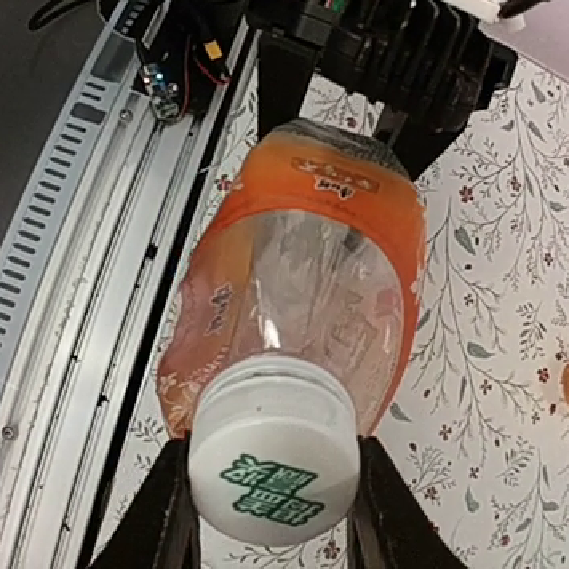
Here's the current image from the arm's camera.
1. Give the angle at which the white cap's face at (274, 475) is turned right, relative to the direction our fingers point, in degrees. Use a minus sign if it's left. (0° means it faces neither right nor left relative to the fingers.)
-1
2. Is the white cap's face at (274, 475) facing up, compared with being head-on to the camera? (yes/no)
No.
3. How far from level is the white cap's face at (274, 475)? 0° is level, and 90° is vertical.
34°.
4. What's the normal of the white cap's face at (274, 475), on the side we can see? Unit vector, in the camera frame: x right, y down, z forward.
[0.01, 0.32, -0.95]
